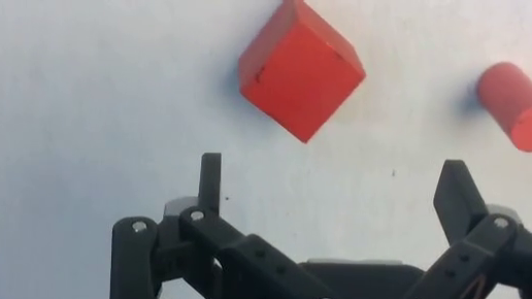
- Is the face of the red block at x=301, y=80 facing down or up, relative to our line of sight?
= down
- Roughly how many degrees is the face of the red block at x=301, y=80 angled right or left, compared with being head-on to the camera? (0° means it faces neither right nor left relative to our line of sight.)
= right by 5°
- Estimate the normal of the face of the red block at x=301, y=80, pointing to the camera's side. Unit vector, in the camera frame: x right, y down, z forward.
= [0.04, 0.49, -0.87]
